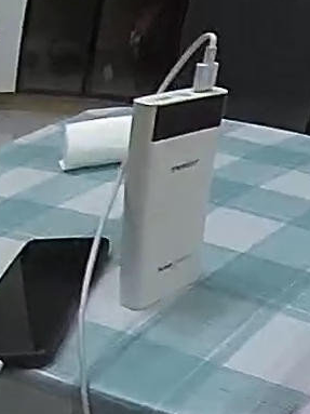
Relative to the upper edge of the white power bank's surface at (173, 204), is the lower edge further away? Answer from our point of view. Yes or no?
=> Yes.
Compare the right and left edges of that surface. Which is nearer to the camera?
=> The left edge.
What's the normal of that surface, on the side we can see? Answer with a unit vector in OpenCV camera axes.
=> x=0.65, y=0.28, z=-0.71
